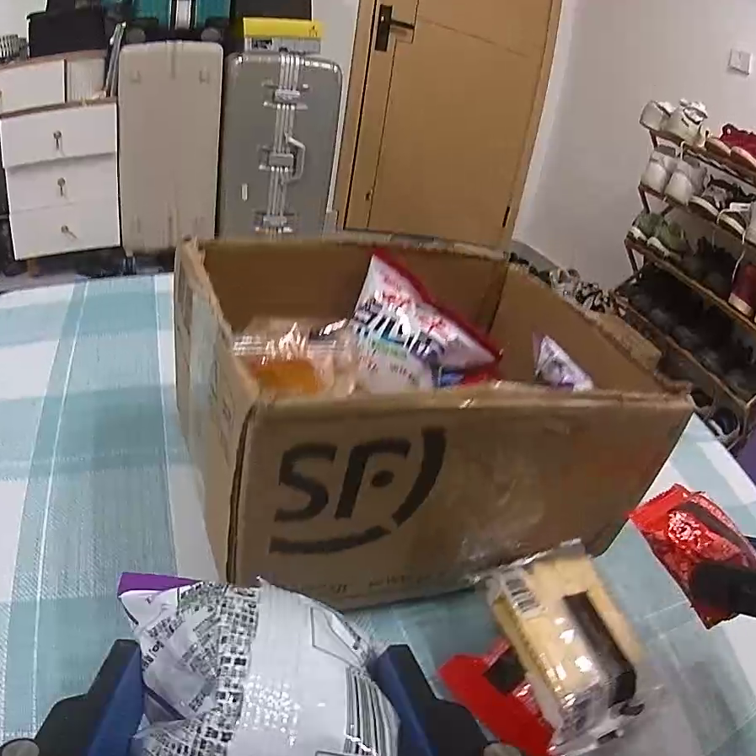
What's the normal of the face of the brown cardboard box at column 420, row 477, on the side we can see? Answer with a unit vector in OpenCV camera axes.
x=0.34, y=0.54, z=-0.77
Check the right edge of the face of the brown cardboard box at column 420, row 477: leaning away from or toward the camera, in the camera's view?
away
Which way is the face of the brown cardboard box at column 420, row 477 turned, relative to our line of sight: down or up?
down
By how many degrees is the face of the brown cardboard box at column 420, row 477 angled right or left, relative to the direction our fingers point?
12° right
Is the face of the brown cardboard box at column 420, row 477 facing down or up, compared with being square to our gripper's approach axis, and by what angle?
33° down
